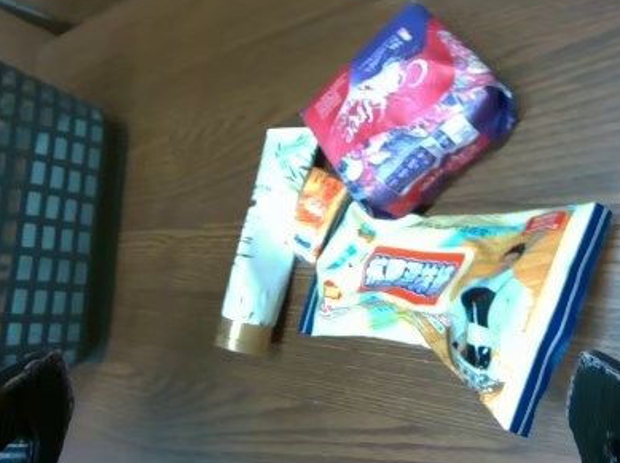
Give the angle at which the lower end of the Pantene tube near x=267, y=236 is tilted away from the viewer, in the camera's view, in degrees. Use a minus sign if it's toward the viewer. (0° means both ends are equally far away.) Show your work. Ends: lower x=242, y=352; upper x=291, y=124
Axis, upper to lower (right, down, forward): x=-0.19, y=0.98, z=-0.09
Result: -4
